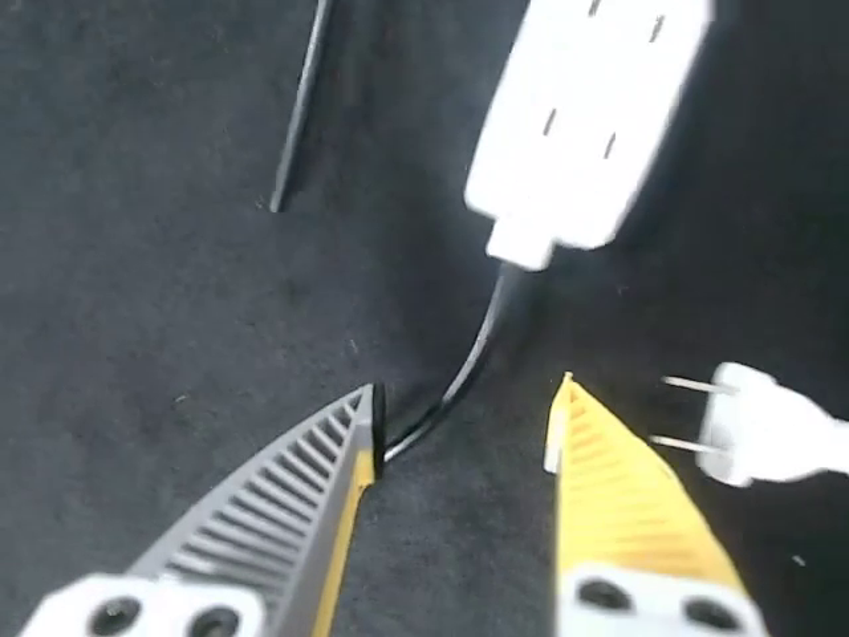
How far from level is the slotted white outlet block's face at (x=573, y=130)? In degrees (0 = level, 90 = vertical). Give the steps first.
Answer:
Normal (right, down, forward): (-0.13, 0.15, -0.98)
Up: (-0.07, 0.17, -0.98)
Result: 3°
